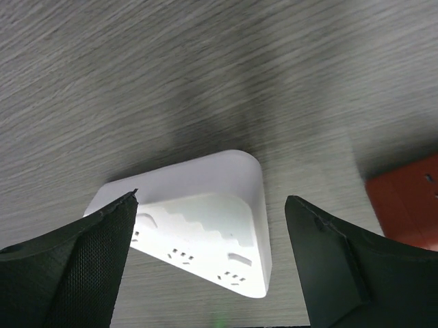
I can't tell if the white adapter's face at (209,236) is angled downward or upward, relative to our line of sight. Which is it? Down
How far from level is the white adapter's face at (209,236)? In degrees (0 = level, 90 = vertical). 10 deg
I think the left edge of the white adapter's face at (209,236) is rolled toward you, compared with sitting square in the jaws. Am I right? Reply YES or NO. NO
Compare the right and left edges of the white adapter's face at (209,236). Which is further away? Left
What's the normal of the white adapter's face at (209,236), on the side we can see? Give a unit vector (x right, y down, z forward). [-0.22, 0.69, -0.69]
